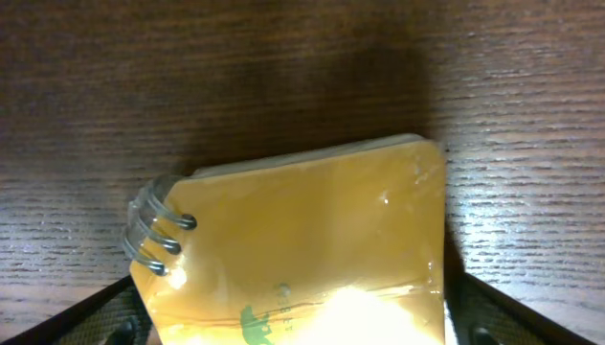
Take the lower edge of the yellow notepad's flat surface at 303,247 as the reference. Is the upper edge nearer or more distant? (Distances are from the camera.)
Nearer
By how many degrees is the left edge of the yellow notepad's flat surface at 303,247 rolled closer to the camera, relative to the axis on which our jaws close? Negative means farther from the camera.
-2
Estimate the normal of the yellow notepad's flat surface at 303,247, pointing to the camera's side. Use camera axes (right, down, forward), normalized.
(-0.05, 0.22, -0.97)
